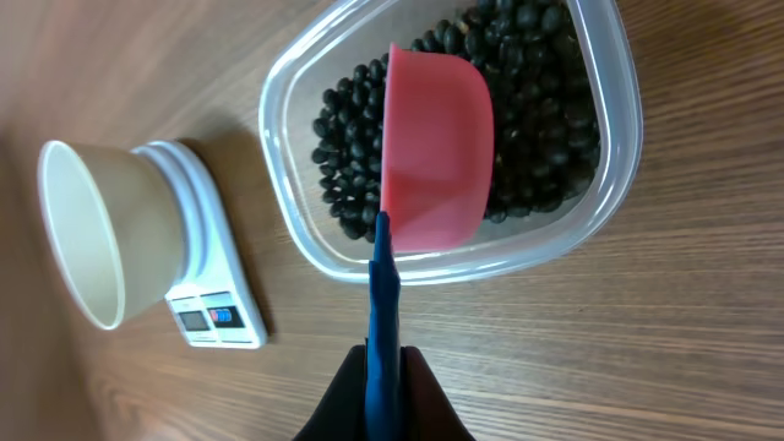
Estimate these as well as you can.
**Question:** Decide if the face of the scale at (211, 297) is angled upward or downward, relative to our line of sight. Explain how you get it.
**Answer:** Normal (right, down, forward): x=-0.55, y=0.30, z=-0.78
Result: Down.

